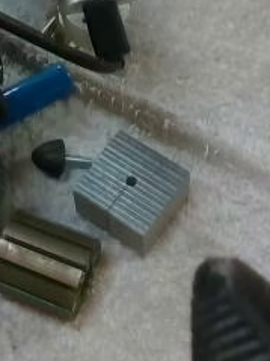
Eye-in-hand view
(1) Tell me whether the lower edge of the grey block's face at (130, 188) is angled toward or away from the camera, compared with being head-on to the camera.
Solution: Toward the camera
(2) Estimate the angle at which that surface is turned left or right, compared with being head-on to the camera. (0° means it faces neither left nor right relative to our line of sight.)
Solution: 2° right
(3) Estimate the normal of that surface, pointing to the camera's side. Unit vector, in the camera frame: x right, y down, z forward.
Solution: x=0.04, y=-0.44, z=-0.90
